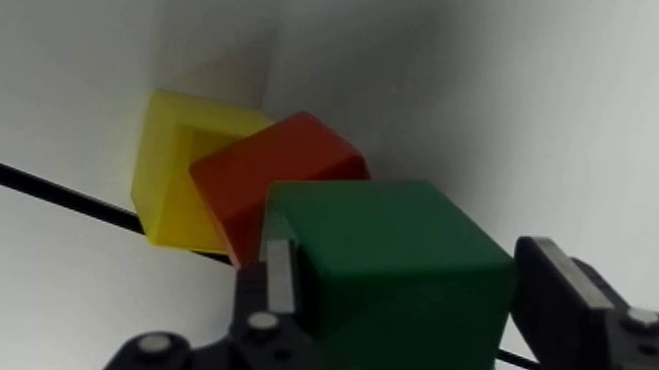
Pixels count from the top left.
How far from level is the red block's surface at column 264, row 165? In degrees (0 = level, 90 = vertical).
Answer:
88 deg
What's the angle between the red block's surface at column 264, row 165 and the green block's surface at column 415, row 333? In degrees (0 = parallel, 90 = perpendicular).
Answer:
85 deg
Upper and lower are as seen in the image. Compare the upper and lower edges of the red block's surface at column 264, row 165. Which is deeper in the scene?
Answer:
The upper edge
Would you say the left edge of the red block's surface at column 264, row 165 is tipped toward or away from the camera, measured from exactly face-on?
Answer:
Away from the camera
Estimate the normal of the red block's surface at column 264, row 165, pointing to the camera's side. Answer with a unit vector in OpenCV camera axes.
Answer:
x=-0.32, y=-0.79, z=-0.53
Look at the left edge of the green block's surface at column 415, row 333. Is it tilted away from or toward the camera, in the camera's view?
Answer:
Toward the camera
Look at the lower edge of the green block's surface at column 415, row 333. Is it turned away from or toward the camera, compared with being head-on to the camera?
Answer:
Away from the camera
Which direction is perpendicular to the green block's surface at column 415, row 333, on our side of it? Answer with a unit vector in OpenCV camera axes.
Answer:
x=0.23, y=0.39, z=-0.89
